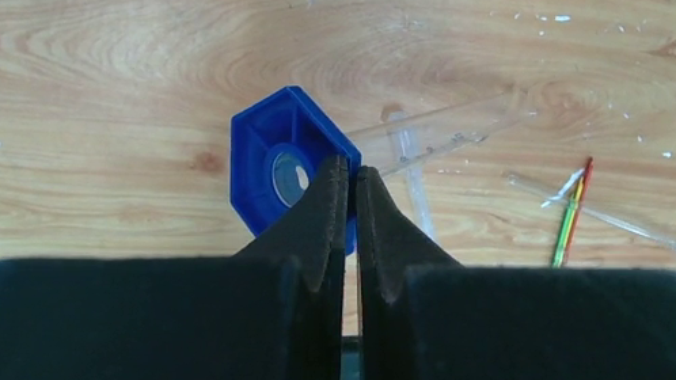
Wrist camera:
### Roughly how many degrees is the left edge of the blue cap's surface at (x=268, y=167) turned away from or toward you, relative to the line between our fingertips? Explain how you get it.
Normal (right, down, forward): x=-0.30, y=0.25, z=-0.92
Line between the fingertips: x=1.00, y=0.03, z=-0.04
Result: Away by 15°.

